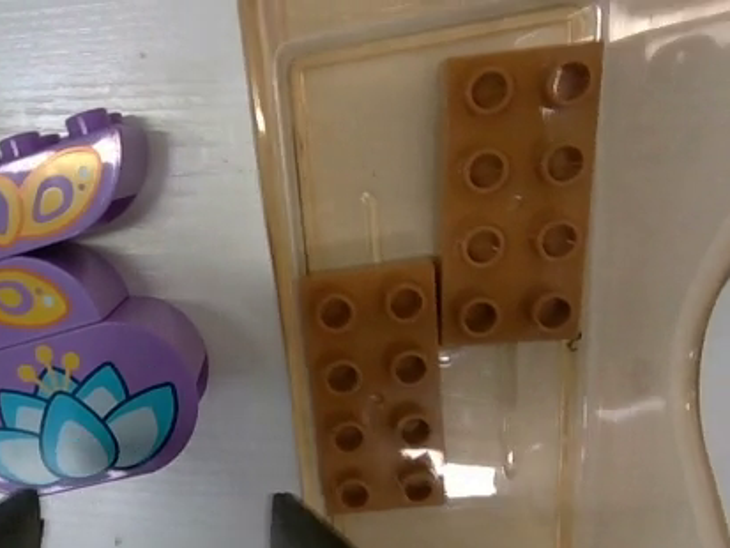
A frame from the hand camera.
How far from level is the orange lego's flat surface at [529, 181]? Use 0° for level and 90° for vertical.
3°.
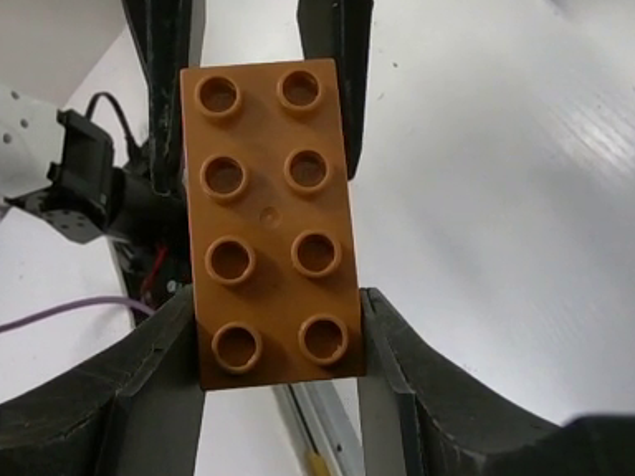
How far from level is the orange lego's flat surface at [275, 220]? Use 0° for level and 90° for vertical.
44°.
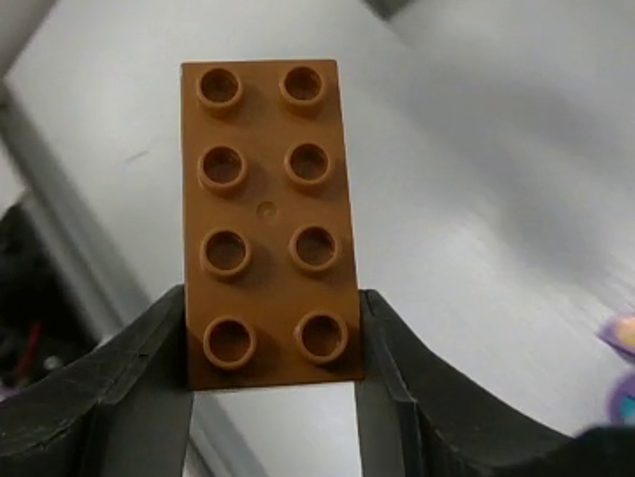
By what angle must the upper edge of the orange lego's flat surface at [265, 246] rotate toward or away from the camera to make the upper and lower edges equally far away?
Turn it 14° toward the camera.
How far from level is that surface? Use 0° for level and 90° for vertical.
36°.
